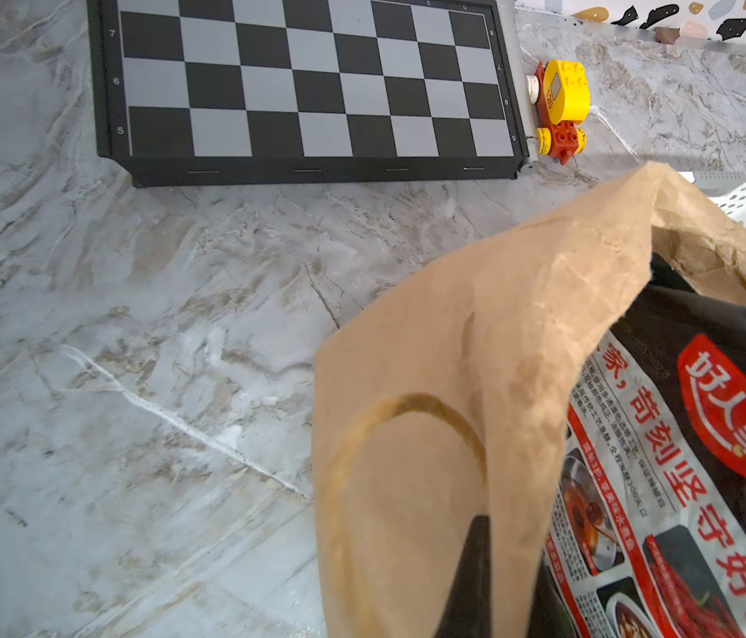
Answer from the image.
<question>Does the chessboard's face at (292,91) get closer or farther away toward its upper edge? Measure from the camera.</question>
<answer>farther away</answer>
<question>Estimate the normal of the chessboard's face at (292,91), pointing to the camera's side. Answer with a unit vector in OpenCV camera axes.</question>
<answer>(-0.03, -0.19, -0.98)</answer>
